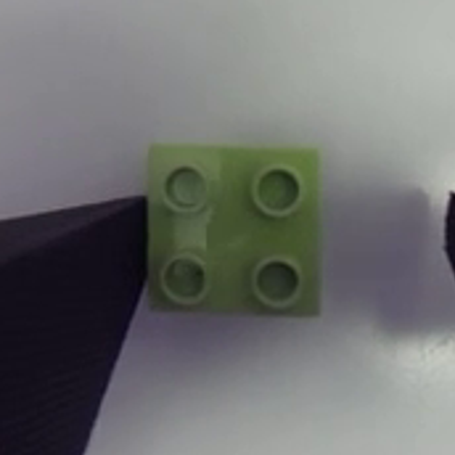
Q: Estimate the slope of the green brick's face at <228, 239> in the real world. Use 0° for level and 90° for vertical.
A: 4 degrees
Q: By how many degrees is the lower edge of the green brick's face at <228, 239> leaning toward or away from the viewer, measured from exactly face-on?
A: Away by 10 degrees
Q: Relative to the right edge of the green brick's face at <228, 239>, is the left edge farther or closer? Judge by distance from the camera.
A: Farther
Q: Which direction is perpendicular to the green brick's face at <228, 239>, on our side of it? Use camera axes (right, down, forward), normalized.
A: (-0.15, 0.15, -0.98)
